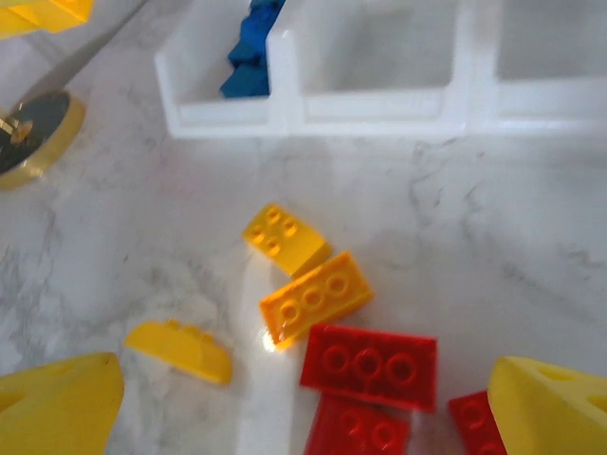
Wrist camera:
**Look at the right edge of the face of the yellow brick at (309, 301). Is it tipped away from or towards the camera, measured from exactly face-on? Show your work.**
Normal (right, down, forward): (-0.37, -0.50, -0.78)
Result: towards the camera

